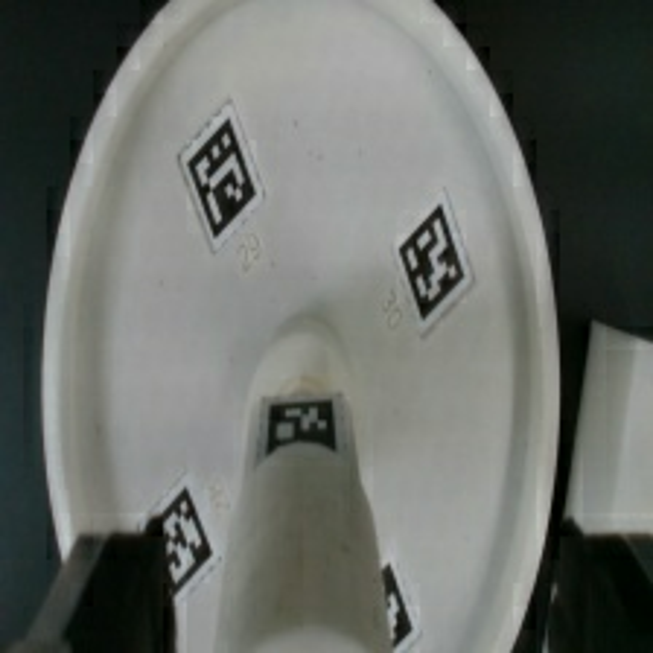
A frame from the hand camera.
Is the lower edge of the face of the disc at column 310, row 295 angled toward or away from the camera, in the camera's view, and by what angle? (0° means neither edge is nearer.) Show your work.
Normal (right, down, forward): [0.02, 0.13, -0.99]
Result: Away from the camera by 5 degrees.
